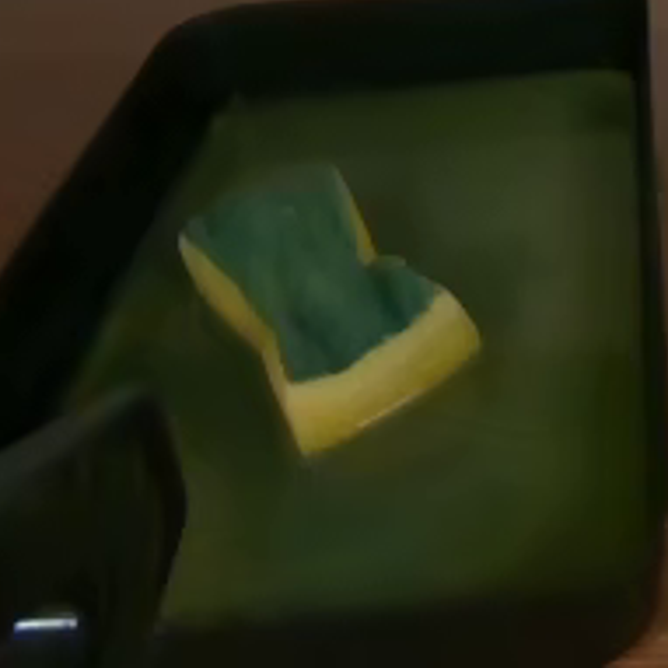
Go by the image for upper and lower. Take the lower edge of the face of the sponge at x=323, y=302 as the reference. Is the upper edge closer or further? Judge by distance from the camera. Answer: further
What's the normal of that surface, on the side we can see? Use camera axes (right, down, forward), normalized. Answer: x=-0.29, y=-0.63, z=-0.72
